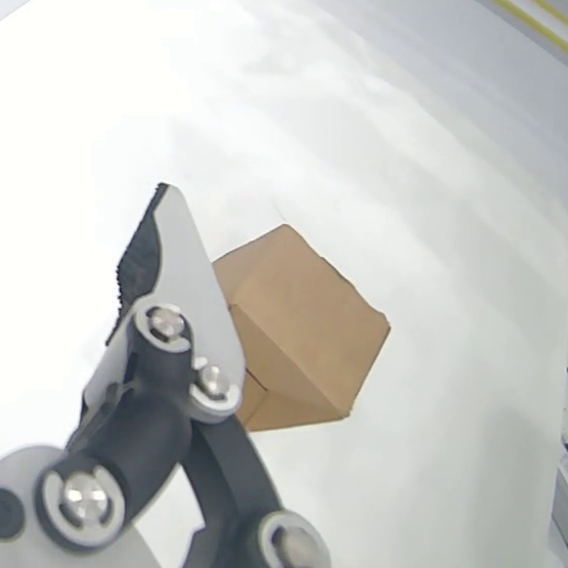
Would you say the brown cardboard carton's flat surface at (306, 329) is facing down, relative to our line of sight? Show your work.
Normal (right, down, forward): x=0.66, y=-0.37, z=-0.65
Result: Nope.
